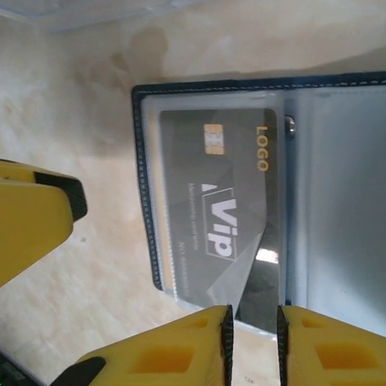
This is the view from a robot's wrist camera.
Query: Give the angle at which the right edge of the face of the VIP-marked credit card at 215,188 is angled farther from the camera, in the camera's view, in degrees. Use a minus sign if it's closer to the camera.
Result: -41
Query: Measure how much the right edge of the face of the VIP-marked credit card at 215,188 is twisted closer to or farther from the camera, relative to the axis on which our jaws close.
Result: closer by 35°
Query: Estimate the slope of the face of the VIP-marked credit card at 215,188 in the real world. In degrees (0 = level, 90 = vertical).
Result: 4°
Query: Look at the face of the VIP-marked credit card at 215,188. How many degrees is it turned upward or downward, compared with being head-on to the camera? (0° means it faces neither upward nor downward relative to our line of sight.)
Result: down by 11°
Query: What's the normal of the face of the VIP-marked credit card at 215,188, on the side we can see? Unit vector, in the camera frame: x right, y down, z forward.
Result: x=-0.70, y=0.15, z=-0.70
